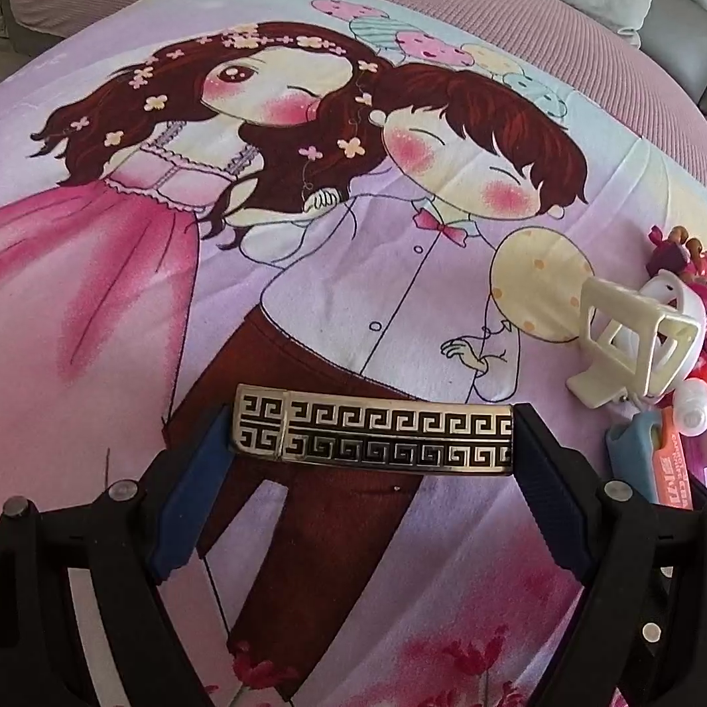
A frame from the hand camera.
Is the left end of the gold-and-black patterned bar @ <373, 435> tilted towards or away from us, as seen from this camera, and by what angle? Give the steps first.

Ends: left <233, 416>; right <513, 444>
Axis, right to left (right, down, forward): [-0.99, -0.10, 0.09]
Result: away from us by 2 deg

